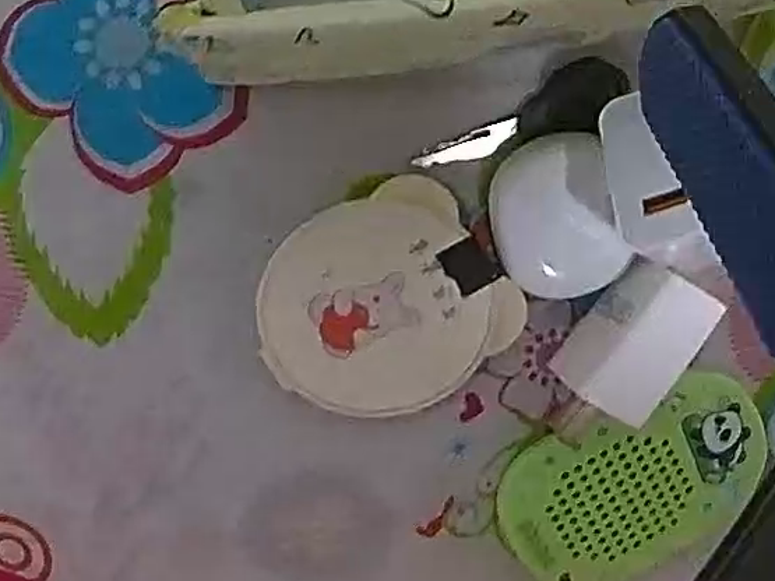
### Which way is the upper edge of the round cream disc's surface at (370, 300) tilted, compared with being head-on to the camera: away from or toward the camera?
toward the camera

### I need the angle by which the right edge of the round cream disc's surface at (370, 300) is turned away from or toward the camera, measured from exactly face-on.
0°

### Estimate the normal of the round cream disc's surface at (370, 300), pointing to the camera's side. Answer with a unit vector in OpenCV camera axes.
(0.03, 0.15, -0.99)

